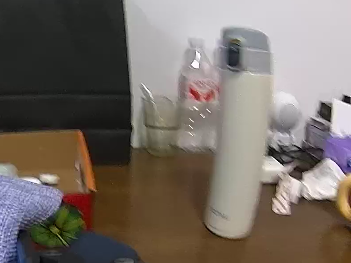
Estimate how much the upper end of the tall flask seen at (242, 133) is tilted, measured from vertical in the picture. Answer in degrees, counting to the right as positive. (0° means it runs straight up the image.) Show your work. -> Ends: upper (248, 28); lower (221, 236)
Result: 7
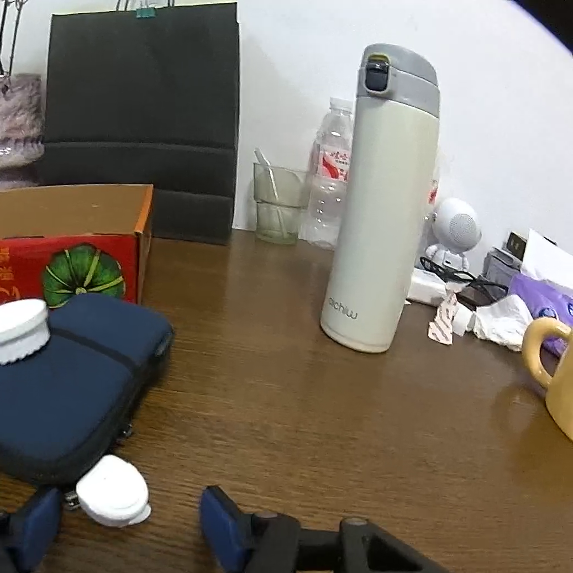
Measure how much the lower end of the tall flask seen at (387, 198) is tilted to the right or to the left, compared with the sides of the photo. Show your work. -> Ends: lower (349, 349); upper (402, 47)
Result: 10 degrees left
